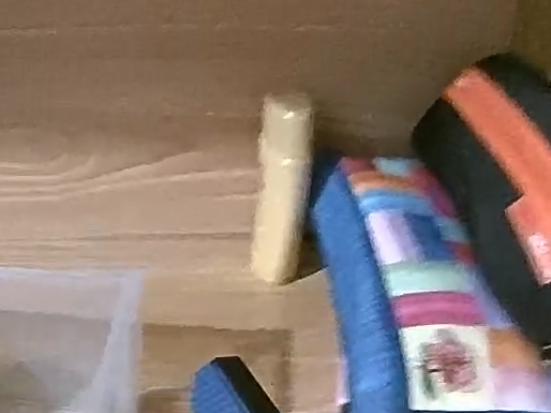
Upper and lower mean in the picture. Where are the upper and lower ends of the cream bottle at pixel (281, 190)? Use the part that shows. (289, 94) and (270, 285)
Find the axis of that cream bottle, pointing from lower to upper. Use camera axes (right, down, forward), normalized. x=0.09, y=-0.84, z=-0.54
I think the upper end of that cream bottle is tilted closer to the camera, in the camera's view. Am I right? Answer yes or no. Yes
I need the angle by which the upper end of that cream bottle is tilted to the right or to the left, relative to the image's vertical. 6 deg right
